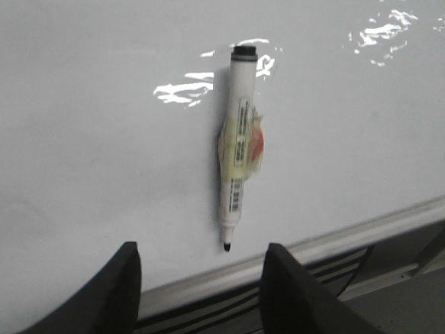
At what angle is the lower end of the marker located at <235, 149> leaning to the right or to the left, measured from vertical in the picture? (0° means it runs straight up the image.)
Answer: 6° to the left
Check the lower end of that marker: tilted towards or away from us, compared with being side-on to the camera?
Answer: Away from us
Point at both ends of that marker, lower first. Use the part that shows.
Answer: <226, 251> and <246, 45>
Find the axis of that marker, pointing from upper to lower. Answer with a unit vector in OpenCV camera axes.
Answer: (-0.08, 0.91, 0.40)
